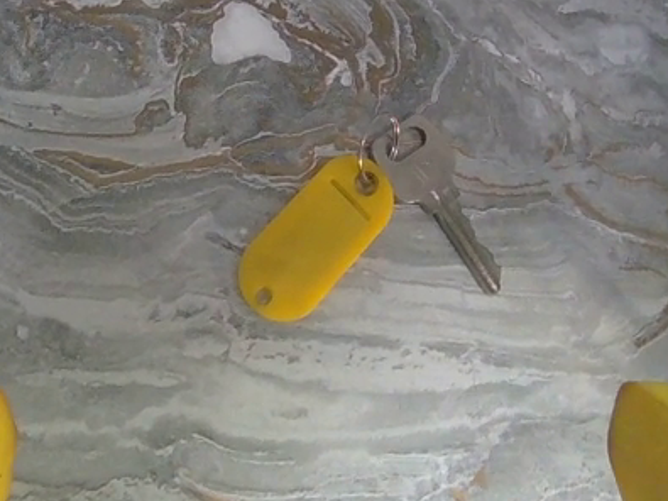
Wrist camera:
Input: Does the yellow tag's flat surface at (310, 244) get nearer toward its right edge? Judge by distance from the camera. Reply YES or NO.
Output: NO
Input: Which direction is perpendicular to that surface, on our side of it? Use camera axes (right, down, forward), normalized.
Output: (0.39, -0.12, -0.91)
